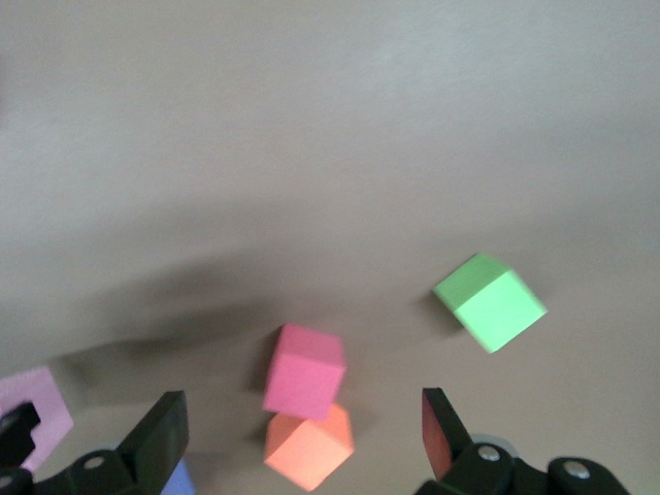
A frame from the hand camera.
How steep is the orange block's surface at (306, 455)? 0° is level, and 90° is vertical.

4°

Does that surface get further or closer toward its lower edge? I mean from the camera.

Further

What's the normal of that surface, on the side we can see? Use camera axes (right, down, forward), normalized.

[0.02, 0.21, -0.98]

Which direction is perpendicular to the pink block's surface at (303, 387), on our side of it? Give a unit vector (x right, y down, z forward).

[0.04, 0.23, -0.97]

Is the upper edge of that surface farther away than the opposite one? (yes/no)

No

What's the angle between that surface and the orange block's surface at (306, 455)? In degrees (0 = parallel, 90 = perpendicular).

2°

